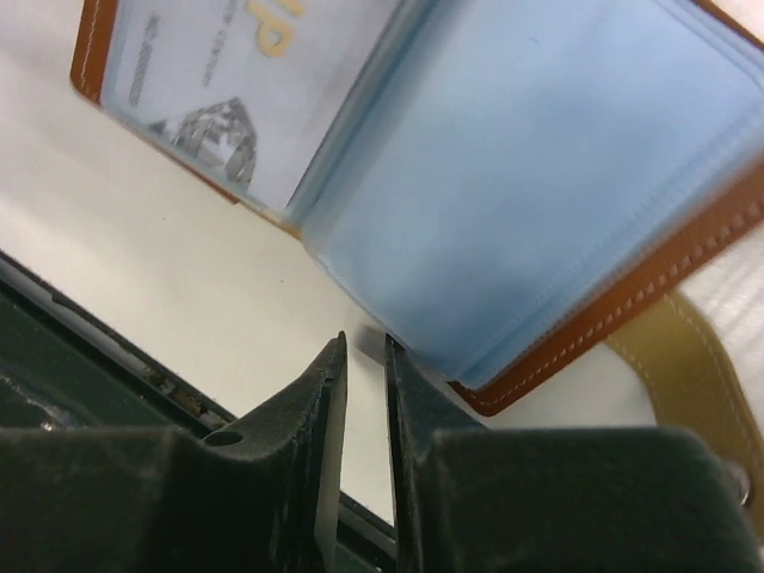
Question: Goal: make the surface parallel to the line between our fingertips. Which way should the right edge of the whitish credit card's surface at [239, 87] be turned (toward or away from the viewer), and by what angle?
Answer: turn it 13 degrees away from the viewer

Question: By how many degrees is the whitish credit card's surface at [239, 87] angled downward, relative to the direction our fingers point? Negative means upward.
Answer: -17

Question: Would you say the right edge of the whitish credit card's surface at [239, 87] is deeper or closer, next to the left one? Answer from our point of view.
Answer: closer

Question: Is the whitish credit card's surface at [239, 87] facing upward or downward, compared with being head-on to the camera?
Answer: downward

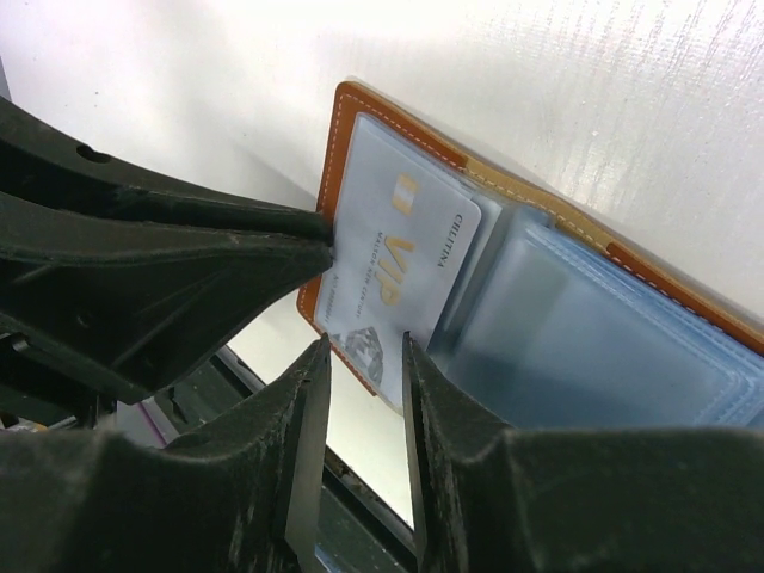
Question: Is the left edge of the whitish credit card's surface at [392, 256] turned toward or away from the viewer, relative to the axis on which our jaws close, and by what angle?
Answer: 45 degrees away from the viewer

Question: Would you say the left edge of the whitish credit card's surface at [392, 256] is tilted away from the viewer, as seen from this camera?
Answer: yes

